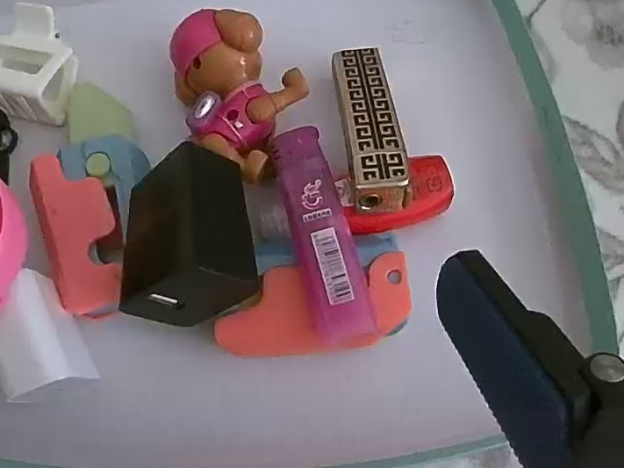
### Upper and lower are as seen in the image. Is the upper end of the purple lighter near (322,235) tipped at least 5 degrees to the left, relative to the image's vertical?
Yes.

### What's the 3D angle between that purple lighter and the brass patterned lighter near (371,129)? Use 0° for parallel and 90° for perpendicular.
22 degrees.

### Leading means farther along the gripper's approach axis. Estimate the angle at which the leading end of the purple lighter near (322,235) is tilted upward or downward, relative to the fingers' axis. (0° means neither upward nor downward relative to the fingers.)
Up by 43 degrees.

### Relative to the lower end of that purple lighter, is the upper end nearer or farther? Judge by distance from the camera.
Farther.

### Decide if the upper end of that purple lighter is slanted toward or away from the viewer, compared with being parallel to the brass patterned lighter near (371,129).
Toward.

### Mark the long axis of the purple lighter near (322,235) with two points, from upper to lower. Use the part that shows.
(292,129) and (350,340)

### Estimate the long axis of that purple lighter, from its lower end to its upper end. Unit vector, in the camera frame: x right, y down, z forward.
x=-0.26, y=-0.93, z=0.25

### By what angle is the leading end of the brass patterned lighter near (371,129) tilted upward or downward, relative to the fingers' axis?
Up by 25 degrees.

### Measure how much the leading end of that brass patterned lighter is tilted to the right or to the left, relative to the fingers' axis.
Right by 4 degrees.

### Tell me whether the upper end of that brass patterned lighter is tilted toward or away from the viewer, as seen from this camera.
Away.

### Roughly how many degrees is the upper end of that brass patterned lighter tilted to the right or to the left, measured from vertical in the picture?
Left by 13 degrees.

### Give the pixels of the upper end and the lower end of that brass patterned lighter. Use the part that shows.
(351,47) and (389,212)

